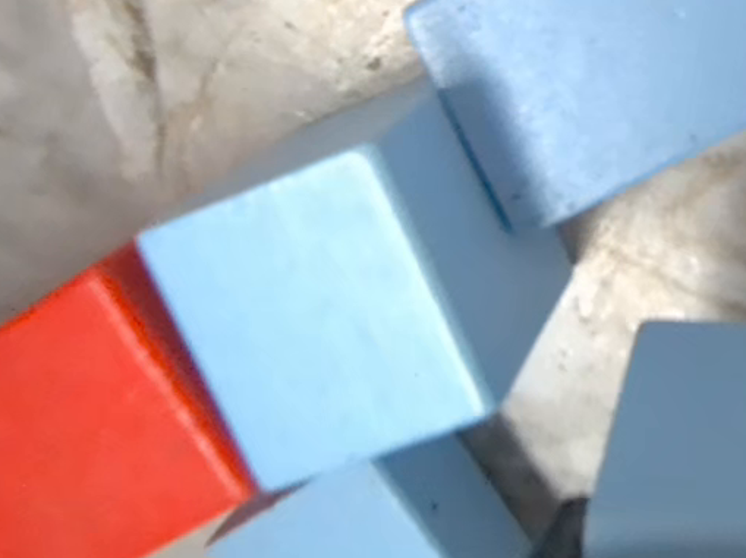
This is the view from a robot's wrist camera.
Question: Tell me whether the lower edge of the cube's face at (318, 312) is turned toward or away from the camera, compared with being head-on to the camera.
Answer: Away.

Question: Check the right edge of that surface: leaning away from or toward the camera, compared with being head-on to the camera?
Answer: Toward.

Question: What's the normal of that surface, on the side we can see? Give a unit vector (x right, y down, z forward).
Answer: x=-0.42, y=0.43, z=-0.80

